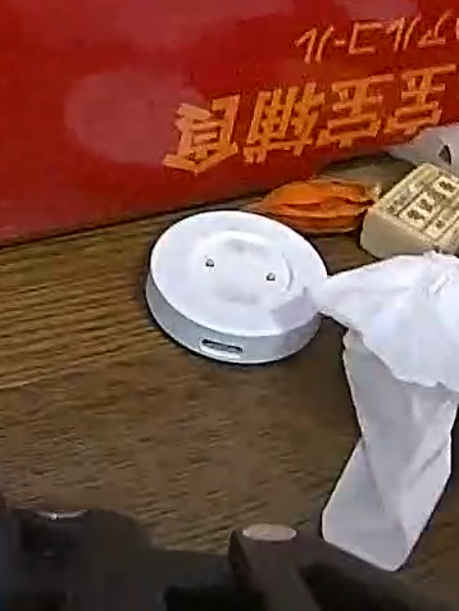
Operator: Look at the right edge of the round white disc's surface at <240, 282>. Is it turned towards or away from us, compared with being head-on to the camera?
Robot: Away
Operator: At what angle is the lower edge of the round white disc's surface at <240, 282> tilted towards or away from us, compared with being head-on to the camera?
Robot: Towards by 47 deg
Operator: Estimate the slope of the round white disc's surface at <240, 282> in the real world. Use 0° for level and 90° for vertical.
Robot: 0 deg
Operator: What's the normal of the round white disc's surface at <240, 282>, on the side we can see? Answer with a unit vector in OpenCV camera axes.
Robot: [0.16, -0.71, -0.69]
